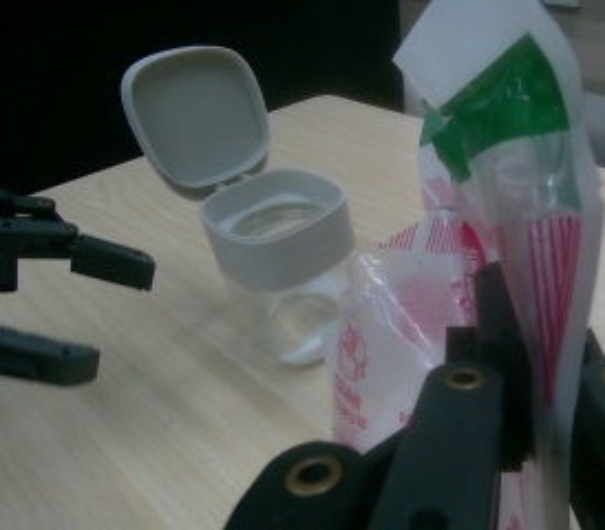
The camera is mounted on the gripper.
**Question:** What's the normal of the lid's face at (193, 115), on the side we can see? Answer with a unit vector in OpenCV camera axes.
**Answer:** [0.62, 0.34, -0.71]

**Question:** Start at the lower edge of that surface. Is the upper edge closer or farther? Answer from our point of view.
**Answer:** closer

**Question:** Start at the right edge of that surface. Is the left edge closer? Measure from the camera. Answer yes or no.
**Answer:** yes

